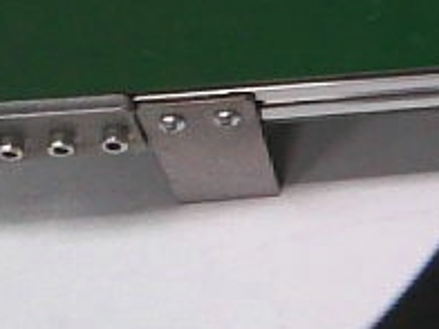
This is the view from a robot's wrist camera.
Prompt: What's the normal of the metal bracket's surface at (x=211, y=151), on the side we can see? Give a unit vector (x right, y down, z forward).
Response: [0.00, 0.90, -0.44]

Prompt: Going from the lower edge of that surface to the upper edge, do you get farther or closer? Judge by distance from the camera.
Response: Closer

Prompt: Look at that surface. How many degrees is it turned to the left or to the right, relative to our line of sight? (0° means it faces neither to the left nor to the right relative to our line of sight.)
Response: To the left by 1°

